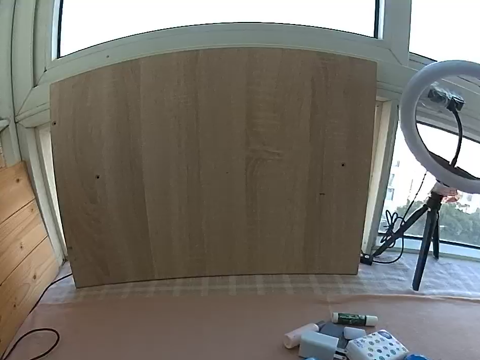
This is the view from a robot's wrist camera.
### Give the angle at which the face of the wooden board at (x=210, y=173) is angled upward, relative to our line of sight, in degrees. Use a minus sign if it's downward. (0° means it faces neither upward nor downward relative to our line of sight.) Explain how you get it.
Normal (right, down, forward): x=0.01, y=0.10, z=-0.99
Result: -5

